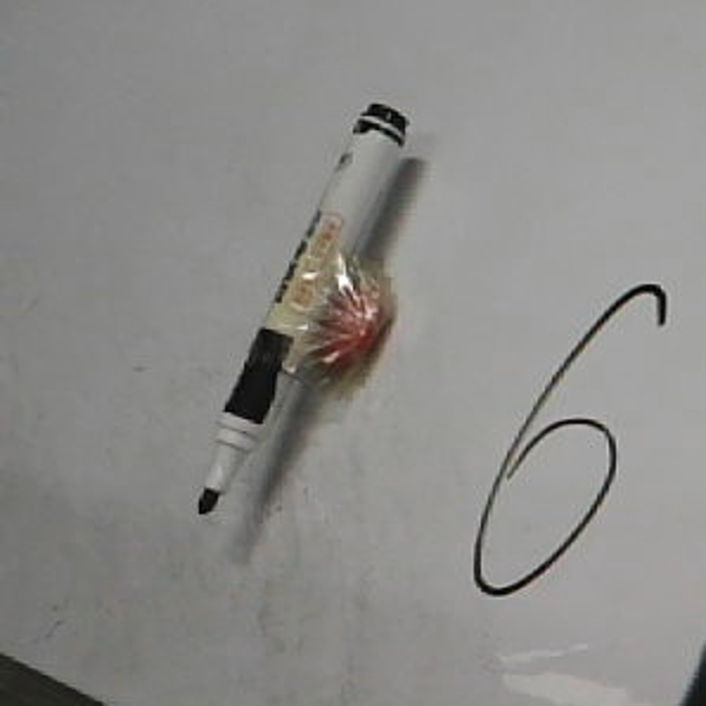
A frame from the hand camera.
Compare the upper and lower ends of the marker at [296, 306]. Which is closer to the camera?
the lower end

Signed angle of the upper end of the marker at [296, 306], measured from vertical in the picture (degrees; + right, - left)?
26

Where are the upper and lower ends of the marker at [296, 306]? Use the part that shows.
[391, 108] and [196, 511]

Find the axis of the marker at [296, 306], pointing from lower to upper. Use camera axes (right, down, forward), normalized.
x=0.40, y=-0.91, z=0.14

